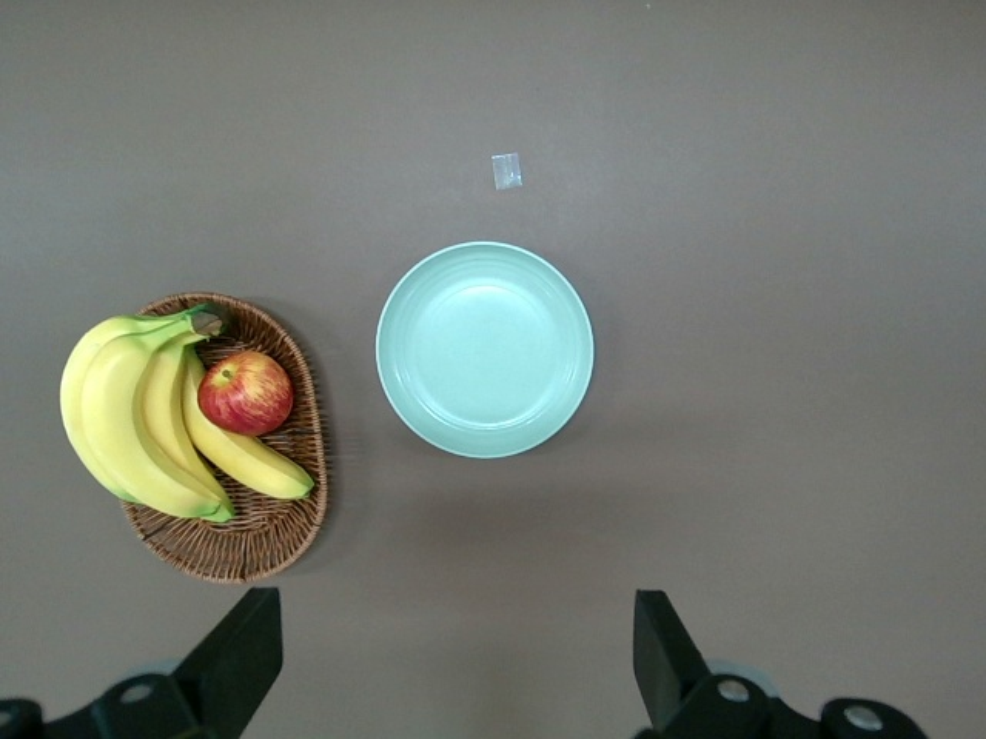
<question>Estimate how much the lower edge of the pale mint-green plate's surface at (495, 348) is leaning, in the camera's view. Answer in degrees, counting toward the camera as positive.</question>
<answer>-5</answer>
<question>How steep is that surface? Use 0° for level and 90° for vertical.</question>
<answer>1 degree</answer>
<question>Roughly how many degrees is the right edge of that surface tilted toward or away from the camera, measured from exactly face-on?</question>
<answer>Toward the camera by 3 degrees</answer>
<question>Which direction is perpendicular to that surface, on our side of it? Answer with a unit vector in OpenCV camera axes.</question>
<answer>[-0.05, 0.12, -0.99]</answer>
